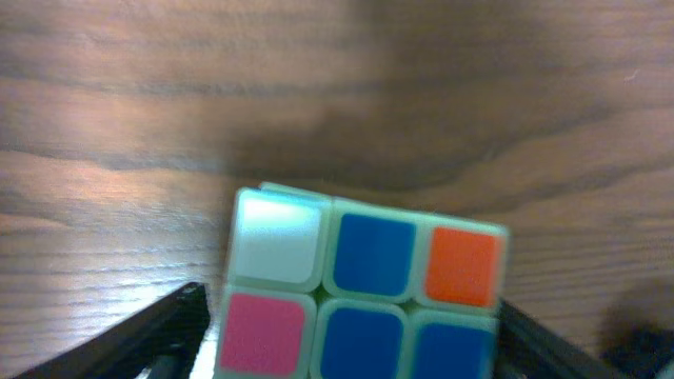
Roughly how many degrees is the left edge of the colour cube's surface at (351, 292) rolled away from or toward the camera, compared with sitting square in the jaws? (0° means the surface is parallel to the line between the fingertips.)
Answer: 6 degrees toward the camera
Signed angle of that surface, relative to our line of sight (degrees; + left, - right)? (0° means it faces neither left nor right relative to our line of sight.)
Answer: -9
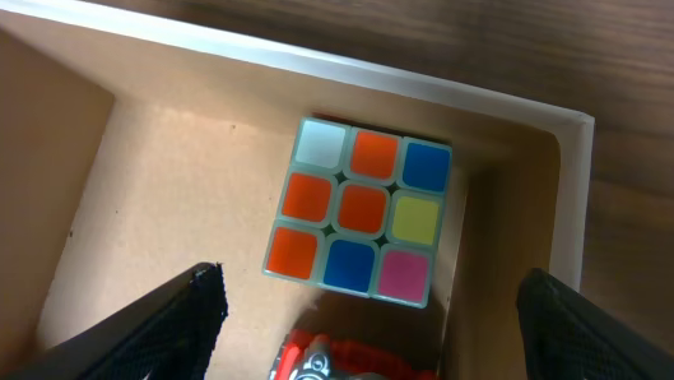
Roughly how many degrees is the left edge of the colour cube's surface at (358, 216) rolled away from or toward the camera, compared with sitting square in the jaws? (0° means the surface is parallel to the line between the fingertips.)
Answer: 2 degrees toward the camera
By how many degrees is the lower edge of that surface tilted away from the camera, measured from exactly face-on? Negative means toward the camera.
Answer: -2
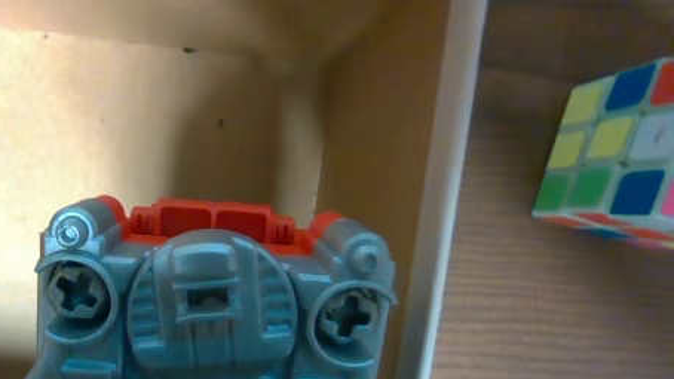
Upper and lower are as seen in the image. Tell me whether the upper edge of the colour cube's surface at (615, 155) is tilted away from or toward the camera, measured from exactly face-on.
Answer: Away from the camera
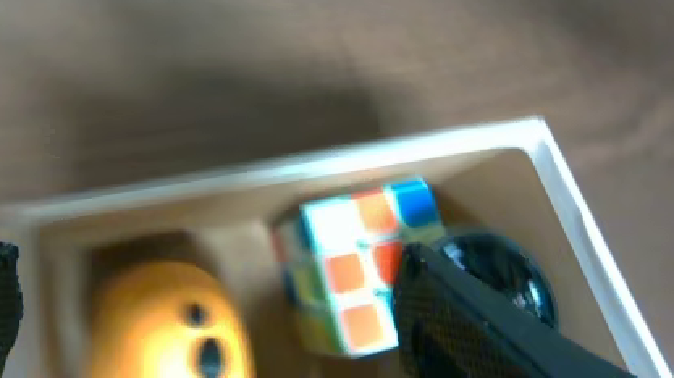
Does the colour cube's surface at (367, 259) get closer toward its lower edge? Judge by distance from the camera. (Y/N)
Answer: Y
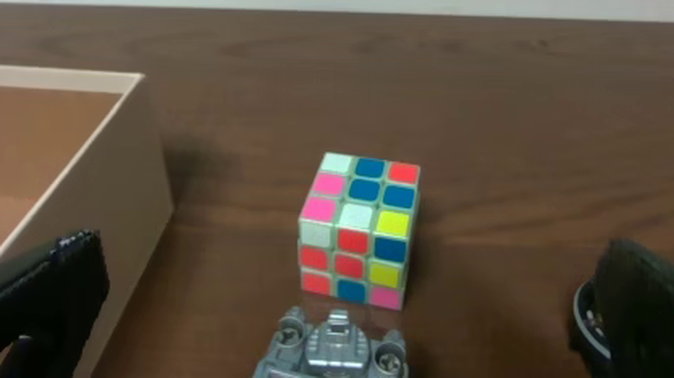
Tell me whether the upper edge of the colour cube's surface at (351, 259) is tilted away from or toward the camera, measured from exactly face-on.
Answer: Toward the camera
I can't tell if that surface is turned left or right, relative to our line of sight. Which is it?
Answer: Left
